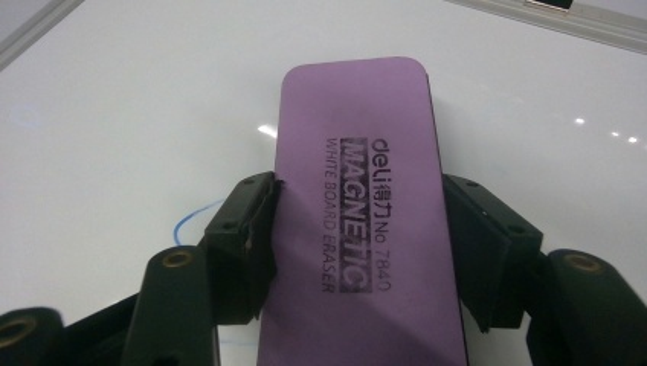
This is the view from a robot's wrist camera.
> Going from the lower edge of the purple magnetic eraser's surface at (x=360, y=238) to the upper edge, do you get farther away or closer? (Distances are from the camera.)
farther away
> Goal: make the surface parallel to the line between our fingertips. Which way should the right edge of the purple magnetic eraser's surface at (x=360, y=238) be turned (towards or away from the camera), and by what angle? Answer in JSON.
{"turn": "away", "degrees": 8}
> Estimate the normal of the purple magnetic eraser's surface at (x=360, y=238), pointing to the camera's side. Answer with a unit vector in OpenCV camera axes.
x=-0.12, y=-0.37, z=-0.92
